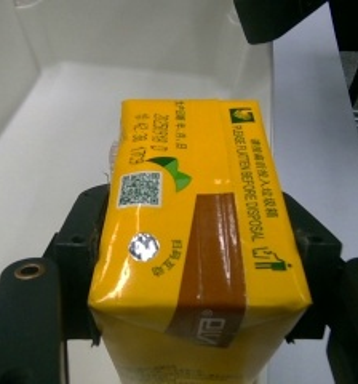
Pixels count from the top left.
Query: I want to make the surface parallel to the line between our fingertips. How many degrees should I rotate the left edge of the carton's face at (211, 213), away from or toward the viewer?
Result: turn it toward the viewer by 2 degrees
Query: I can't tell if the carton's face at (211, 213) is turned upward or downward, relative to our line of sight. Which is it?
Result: upward
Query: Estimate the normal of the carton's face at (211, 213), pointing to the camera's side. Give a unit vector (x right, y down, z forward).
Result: [0.05, -0.65, -0.76]
